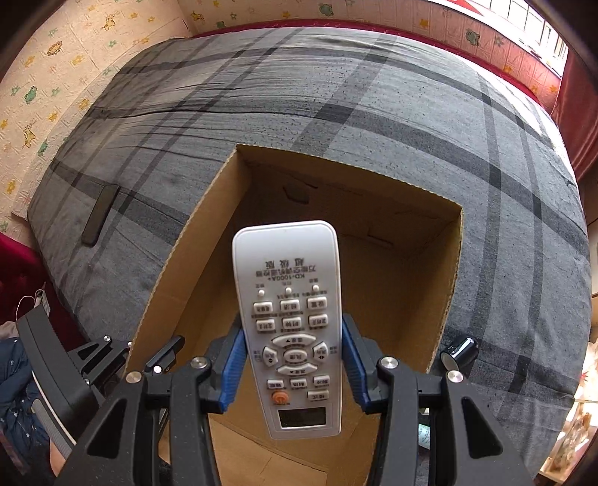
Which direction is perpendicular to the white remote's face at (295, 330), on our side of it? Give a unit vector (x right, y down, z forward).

[-0.01, 0.07, -1.00]

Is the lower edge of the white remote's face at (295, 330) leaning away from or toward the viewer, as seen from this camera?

Away from the viewer

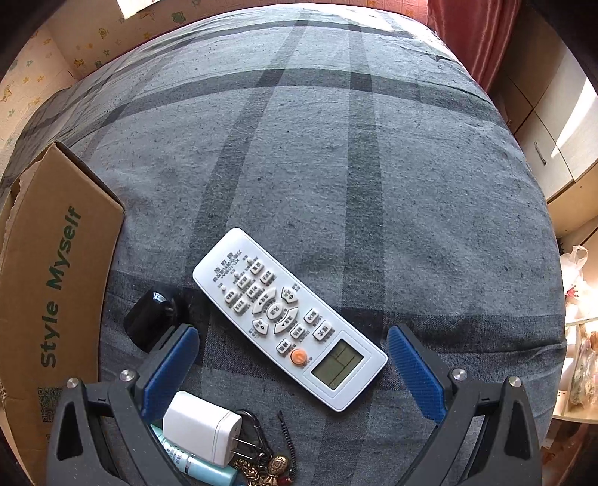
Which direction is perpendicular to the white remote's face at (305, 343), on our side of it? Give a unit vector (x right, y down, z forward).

[-0.02, -0.33, -0.94]

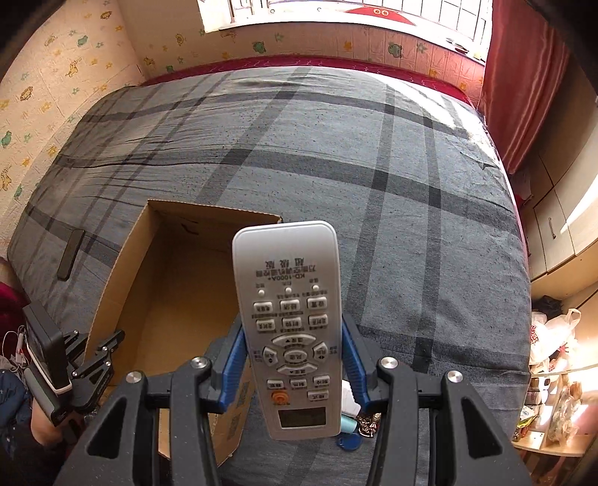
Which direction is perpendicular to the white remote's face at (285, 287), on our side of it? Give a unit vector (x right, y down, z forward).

[-0.03, -0.04, -1.00]

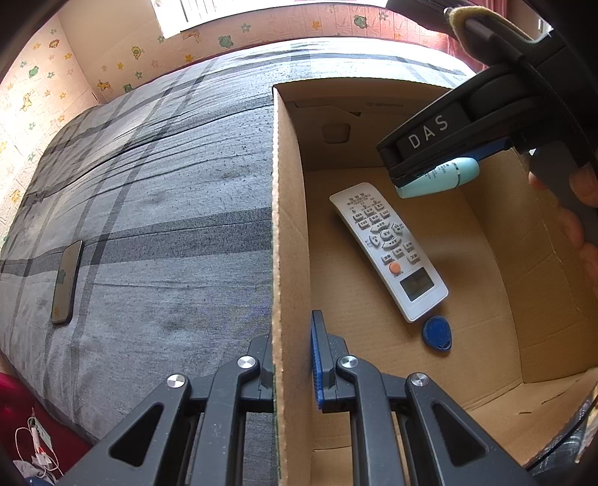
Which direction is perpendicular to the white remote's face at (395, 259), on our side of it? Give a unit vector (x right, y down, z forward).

[-0.07, -0.44, -0.90]

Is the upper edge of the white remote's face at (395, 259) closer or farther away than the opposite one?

Farther away

